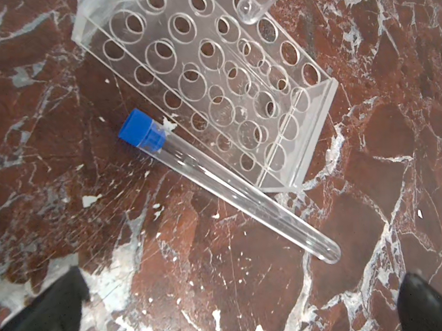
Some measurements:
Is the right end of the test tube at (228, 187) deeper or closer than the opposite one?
Deeper

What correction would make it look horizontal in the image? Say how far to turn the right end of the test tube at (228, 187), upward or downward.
Turn it 33° up

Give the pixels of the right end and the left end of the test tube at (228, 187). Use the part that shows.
(338, 259) and (126, 120)

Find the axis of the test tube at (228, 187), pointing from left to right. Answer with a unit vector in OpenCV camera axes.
[0.77, 0.48, 0.43]

